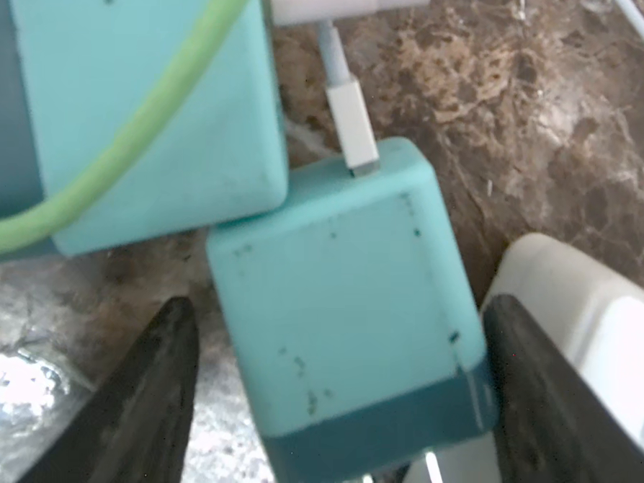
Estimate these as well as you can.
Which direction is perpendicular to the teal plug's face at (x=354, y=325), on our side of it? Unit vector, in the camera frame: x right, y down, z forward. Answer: (0.04, 0.33, -0.94)
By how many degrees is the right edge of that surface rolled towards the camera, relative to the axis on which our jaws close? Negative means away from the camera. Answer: -4
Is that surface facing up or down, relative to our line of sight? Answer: Down
